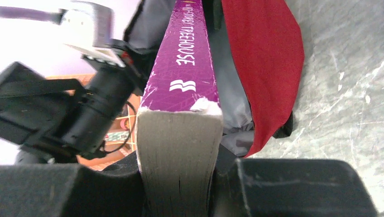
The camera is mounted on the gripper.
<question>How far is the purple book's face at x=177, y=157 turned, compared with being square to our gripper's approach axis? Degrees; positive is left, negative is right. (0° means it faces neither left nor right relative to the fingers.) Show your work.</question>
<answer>Normal (right, down, forward): [0.00, 0.44, -0.90]
Fingers: [0.02, -0.77, 0.64]
Result: -2</answer>
